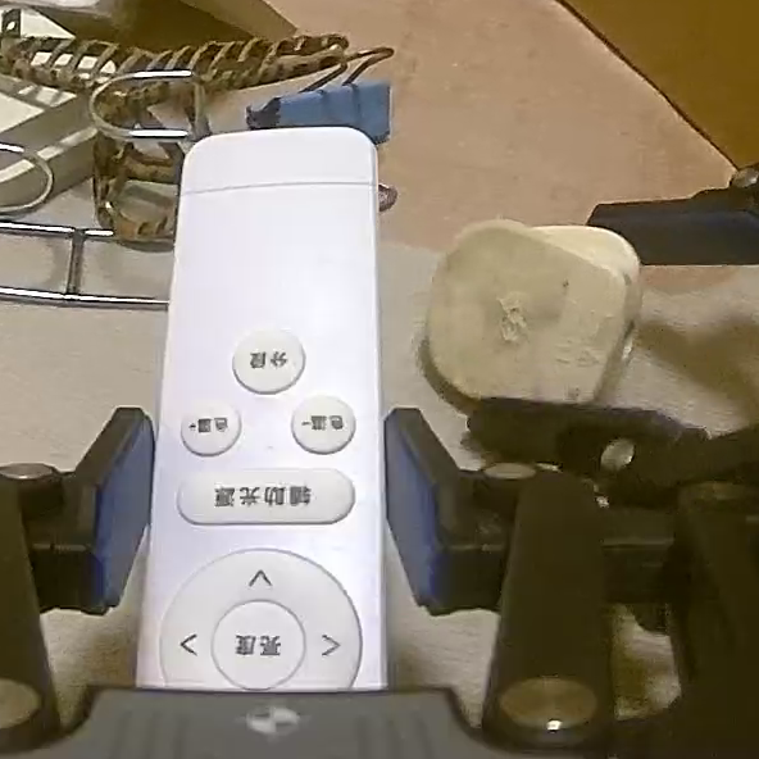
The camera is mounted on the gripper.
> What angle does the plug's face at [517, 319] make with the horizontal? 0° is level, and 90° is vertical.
60 degrees.
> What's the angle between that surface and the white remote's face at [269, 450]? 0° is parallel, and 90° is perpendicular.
43 degrees.
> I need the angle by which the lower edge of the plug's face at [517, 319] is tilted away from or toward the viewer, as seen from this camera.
4 degrees away.
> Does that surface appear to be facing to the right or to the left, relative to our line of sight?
Left.
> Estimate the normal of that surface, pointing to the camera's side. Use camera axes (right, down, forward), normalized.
x=-0.49, y=0.11, z=-0.87
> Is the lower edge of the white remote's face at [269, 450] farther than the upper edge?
No.
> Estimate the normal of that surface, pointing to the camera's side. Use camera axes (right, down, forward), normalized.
x=0.01, y=-0.43, z=-0.90
